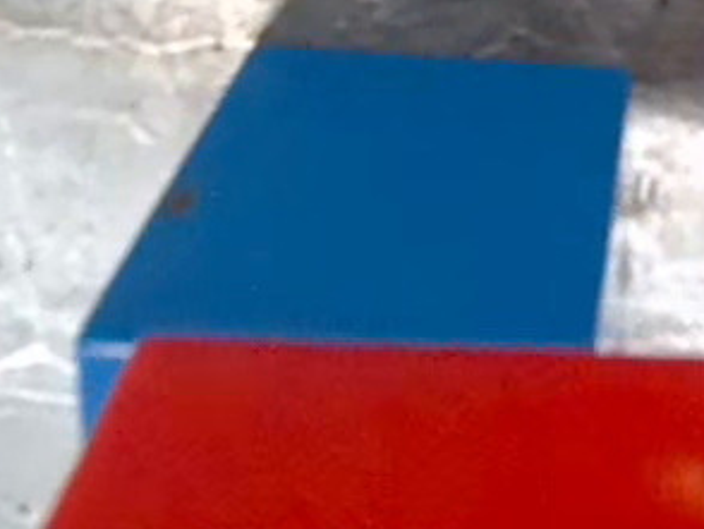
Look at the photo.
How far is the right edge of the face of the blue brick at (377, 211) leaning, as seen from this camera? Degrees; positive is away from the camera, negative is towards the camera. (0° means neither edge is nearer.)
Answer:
-3
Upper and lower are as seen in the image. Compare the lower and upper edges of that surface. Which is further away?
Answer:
Upper
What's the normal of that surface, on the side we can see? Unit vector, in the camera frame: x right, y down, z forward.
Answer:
(-0.04, -0.77, -0.63)
